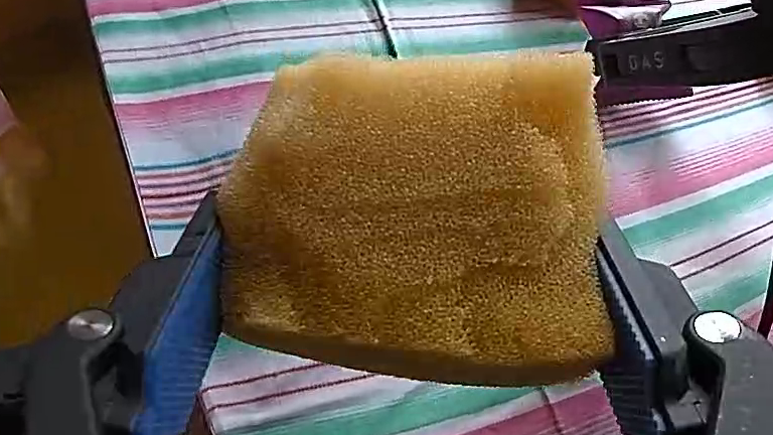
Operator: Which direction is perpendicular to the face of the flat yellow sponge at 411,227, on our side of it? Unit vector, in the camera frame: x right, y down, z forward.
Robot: [-0.16, -0.37, -0.92]
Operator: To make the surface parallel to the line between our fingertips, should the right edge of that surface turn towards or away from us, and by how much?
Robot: Turn it 9° away from us
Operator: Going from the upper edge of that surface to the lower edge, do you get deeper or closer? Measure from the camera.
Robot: Closer
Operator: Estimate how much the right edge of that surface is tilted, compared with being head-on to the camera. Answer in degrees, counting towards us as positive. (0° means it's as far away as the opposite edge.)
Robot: 8
